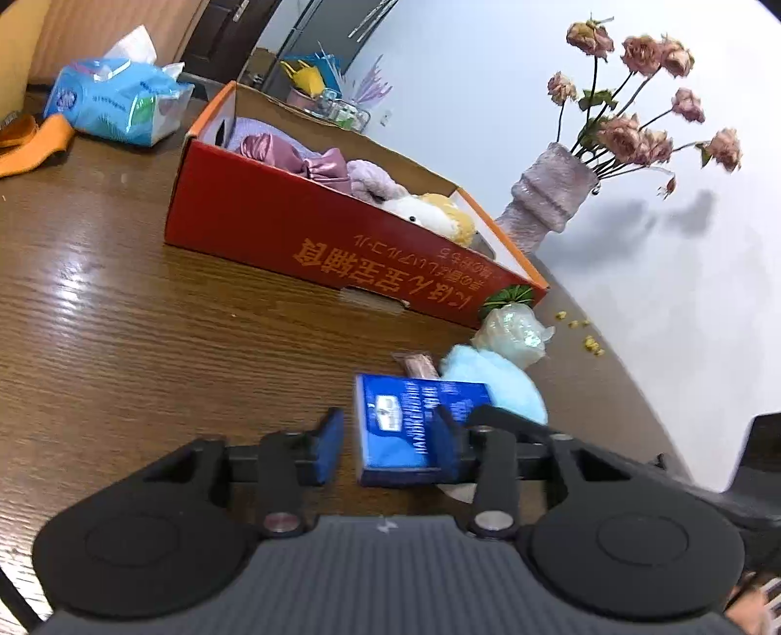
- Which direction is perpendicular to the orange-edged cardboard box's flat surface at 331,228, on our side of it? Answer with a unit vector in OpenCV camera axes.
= x=0.24, y=0.74, z=-0.63
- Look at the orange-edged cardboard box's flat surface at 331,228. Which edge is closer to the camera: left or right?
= Left
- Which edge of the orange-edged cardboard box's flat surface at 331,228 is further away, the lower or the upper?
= Lower
